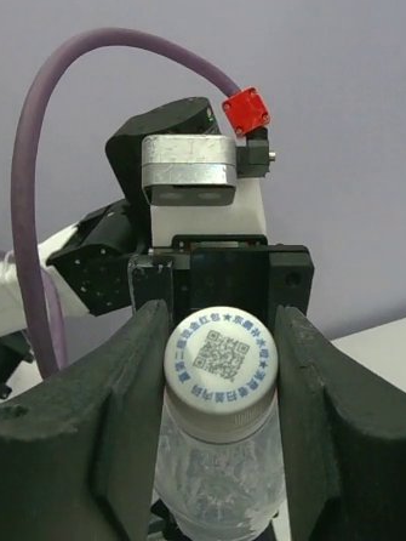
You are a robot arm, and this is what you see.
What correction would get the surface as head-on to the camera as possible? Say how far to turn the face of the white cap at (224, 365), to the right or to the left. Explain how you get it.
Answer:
Normal (right, down, forward): (-0.07, -0.48, -0.88)
Result: turn it 2° to the right
